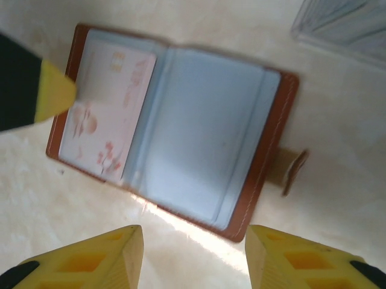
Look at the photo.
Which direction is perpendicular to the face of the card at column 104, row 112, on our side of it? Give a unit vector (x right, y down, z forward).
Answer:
[-0.33, 0.02, -0.94]
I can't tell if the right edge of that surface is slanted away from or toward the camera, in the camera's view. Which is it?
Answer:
toward the camera
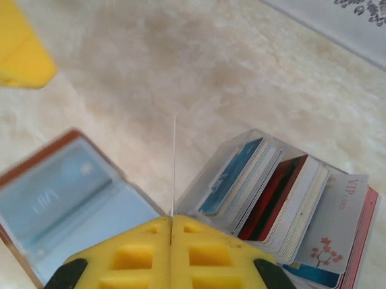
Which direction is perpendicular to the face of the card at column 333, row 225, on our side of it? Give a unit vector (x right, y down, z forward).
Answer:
[-0.48, -0.77, -0.42]
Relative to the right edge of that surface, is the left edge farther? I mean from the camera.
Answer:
yes
